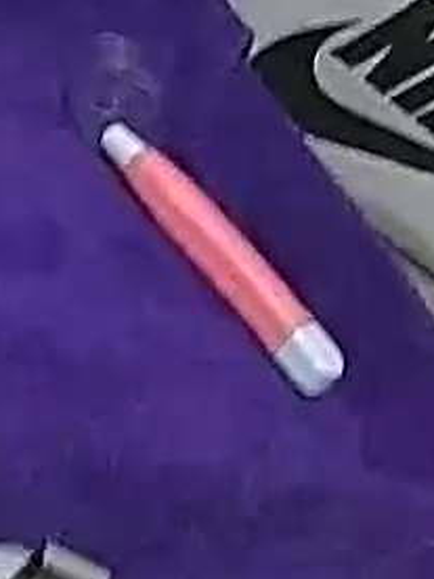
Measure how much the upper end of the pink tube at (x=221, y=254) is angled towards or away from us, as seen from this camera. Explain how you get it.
Ends: upper (x=103, y=129); lower (x=332, y=387)
Axis, lower to upper (right, down, forward): [-0.64, -0.71, 0.29]
Result: away by 18°
